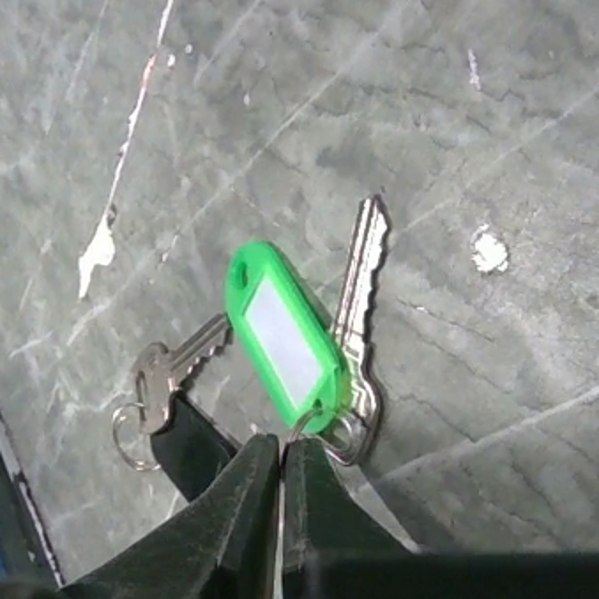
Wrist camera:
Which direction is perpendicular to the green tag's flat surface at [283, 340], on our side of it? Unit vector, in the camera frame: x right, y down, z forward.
[-0.79, 0.04, -0.61]

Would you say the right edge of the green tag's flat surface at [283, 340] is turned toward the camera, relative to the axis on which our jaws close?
Yes

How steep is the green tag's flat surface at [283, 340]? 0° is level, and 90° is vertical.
2°

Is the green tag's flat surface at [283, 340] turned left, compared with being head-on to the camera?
Yes

